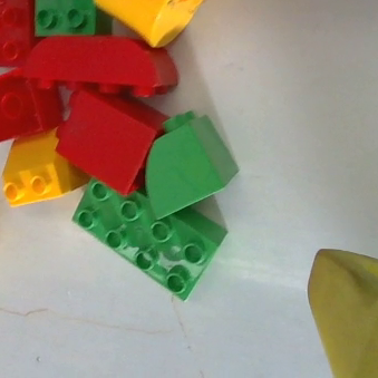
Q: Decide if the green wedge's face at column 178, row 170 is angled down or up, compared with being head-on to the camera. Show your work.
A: Normal (right, down, forward): [-0.26, 0.23, -0.94]
Result: Down
